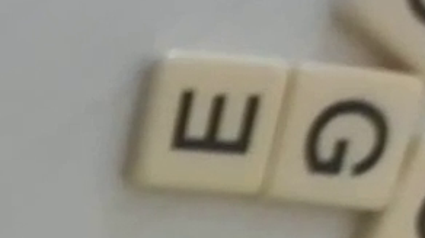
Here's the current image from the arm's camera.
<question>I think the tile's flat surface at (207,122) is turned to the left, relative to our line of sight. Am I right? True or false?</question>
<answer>False</answer>
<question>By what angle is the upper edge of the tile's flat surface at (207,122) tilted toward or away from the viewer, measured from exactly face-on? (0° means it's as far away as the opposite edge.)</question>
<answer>0°</answer>
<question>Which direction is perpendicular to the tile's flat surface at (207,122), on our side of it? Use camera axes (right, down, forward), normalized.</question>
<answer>[0.47, 0.00, -0.88]</answer>
